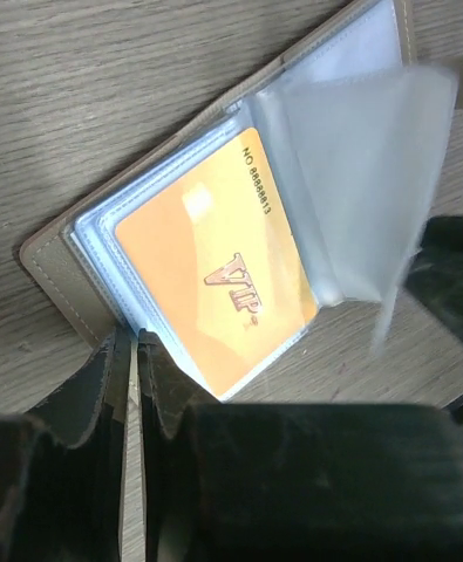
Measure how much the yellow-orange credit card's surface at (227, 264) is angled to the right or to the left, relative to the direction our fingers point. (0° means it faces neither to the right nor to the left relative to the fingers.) 31° to the right.
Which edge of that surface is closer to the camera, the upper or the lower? The upper edge.
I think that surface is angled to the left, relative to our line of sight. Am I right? No.
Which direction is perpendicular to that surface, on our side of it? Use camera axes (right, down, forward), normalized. (0.62, 0.31, -0.72)
